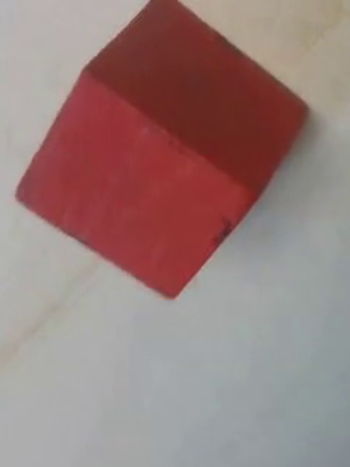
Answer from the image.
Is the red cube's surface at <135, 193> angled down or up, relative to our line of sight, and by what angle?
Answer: Down by 37°
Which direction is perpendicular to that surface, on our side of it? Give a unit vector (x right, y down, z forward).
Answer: (-0.34, 0.59, -0.73)
